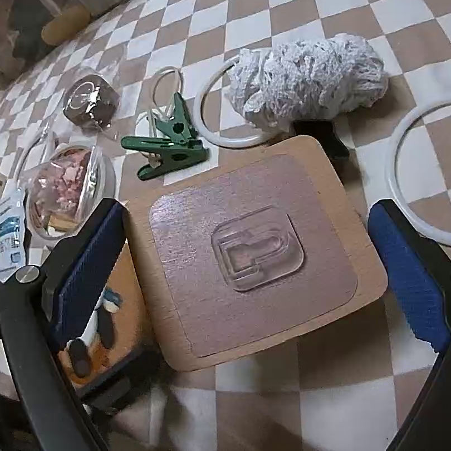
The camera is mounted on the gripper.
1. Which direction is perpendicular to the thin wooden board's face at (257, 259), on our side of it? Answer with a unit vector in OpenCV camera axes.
[-0.18, -0.26, -0.95]
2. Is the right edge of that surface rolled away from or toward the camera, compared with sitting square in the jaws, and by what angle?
Toward the camera by 7°.
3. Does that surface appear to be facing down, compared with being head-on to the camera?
No.
